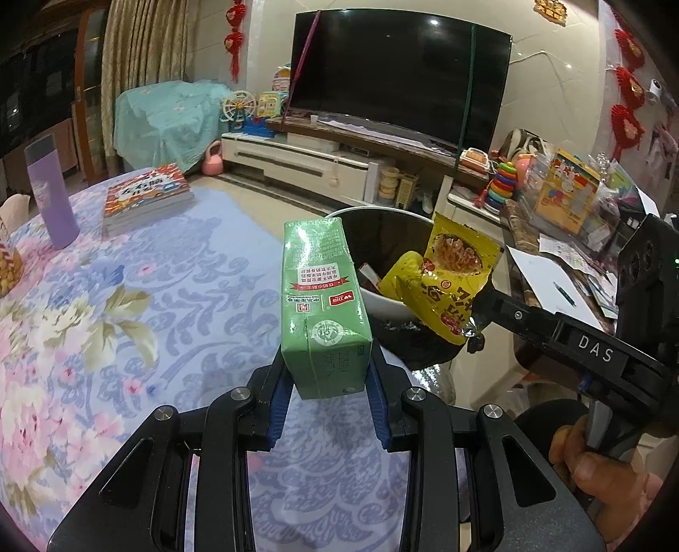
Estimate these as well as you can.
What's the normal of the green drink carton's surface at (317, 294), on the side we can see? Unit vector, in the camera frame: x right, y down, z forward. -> (-0.04, -0.69, -0.73)
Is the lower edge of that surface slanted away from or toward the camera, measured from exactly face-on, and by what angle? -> toward by 40 deg
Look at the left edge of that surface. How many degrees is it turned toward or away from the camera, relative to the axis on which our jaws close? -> away by 5 deg
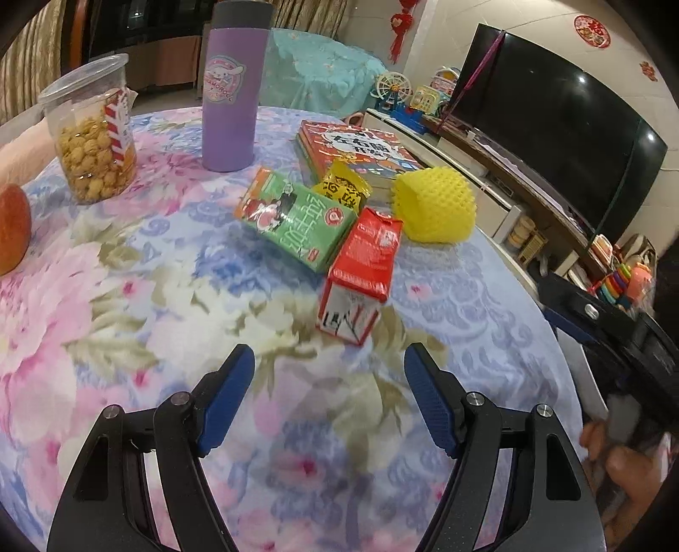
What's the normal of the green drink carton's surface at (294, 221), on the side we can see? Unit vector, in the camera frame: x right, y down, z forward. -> (-0.21, -0.08, -0.97)
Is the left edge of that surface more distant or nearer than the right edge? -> more distant
